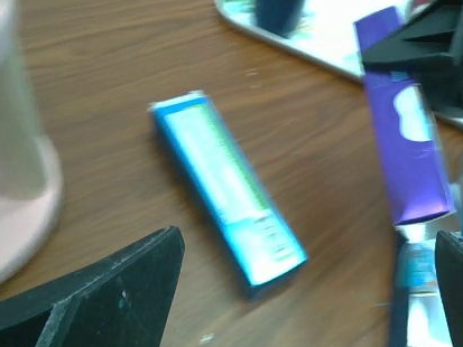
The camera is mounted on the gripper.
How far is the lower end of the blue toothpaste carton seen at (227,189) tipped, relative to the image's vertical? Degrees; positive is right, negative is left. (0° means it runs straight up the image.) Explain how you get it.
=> Ends: lower (282,281); upper (171,94)
Result: 31
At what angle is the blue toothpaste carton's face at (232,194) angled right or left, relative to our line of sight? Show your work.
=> Normal (right, down, forward): (0.15, -0.54, -0.83)
Result: 10 degrees right.
